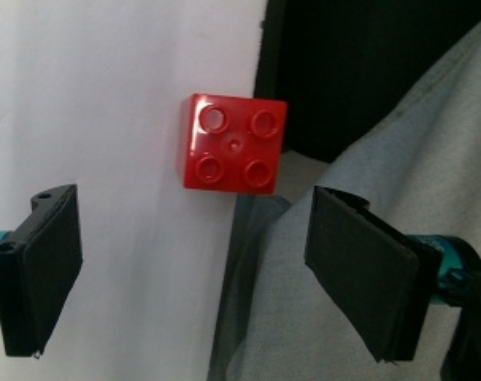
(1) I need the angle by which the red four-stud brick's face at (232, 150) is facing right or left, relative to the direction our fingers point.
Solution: 1 degree left
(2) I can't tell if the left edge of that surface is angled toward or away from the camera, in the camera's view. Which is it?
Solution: toward
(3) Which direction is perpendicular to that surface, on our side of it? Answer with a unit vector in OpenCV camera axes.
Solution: x=0.21, y=0.14, z=-0.97
